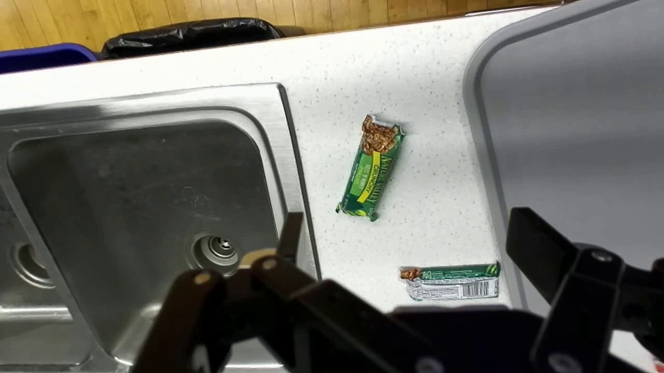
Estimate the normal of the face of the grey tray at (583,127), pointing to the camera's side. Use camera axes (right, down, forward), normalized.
x=-0.11, y=0.43, z=-0.90
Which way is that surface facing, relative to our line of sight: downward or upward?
down
